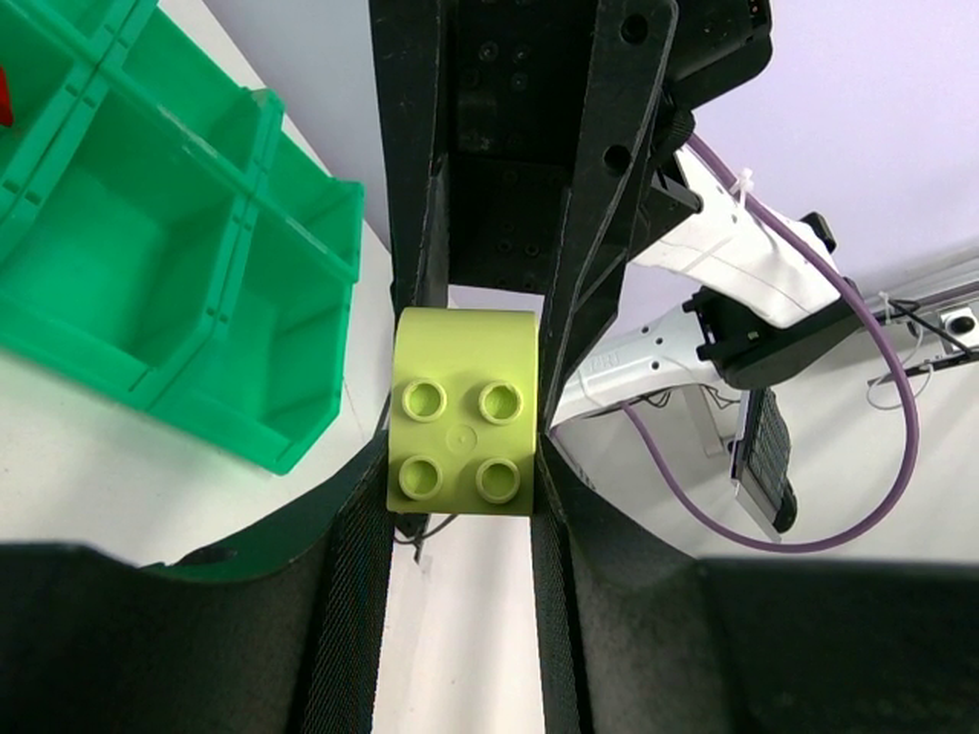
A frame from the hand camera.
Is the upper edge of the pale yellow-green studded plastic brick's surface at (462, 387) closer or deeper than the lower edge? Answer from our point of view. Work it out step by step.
Normal (right, down, forward): x=0.00, y=-0.21, z=-0.98
Result: deeper

